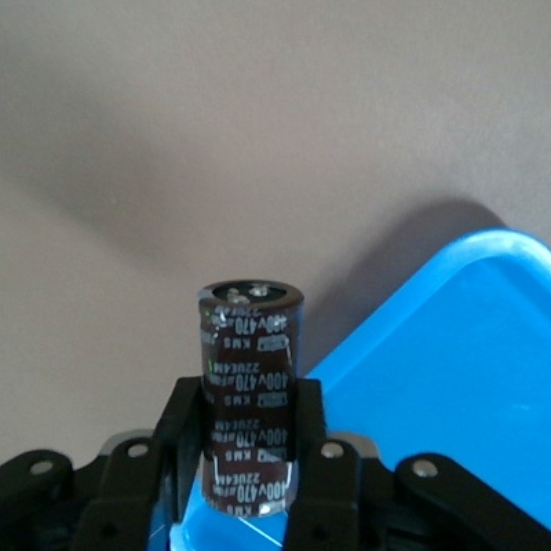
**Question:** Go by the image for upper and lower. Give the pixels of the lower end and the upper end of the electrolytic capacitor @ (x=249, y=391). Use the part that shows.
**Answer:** (x=250, y=517) and (x=248, y=279)

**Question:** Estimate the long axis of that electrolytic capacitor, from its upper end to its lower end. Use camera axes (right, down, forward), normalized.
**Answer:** (0.00, 0.97, 0.24)

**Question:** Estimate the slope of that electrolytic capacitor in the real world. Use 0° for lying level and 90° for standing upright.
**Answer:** 10°

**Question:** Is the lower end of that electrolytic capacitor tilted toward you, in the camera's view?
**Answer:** No

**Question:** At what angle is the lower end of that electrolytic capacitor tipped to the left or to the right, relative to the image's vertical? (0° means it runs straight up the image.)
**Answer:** Right by 1°

